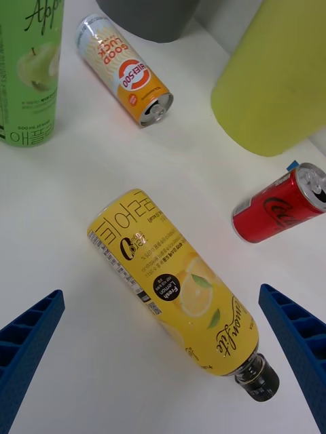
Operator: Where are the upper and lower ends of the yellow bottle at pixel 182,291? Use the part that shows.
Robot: 109,205 and 271,396
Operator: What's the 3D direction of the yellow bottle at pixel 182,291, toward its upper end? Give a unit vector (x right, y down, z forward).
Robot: [-0.65, -0.76, 0.03]
